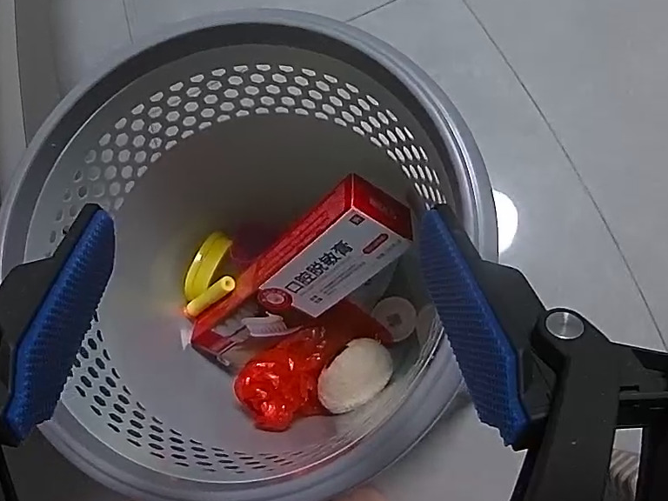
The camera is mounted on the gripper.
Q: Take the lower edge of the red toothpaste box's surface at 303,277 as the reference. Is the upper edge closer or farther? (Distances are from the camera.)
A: Closer
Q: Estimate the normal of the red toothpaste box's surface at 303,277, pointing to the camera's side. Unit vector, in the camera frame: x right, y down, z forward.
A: [-0.05, 0.72, -0.69]
